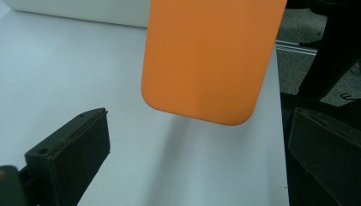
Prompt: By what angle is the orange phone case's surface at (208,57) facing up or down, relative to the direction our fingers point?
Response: 3 degrees up

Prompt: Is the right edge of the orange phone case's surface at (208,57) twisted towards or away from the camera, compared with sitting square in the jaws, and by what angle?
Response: 10 degrees towards

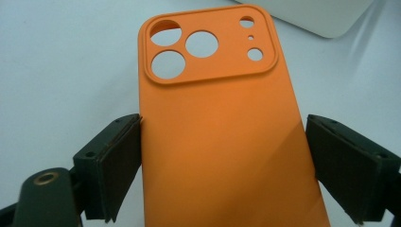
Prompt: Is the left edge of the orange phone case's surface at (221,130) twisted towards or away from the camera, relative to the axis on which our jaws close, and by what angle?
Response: 1 degree away

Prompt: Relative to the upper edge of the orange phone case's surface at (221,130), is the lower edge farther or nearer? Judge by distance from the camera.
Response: Nearer

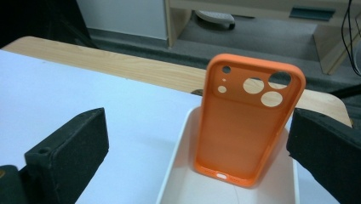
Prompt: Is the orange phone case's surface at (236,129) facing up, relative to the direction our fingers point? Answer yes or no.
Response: No

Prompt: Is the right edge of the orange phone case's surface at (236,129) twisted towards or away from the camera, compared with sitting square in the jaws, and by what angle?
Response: 18 degrees towards

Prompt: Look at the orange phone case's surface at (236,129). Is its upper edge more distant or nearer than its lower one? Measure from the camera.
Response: Nearer

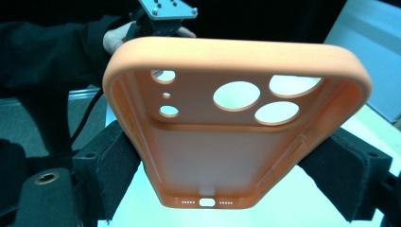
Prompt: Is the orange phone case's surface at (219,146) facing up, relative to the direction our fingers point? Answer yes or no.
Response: No

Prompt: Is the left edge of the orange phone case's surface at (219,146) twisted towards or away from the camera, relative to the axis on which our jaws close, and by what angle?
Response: 1 degree away

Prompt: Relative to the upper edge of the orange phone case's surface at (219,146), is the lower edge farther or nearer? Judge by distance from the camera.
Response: Farther

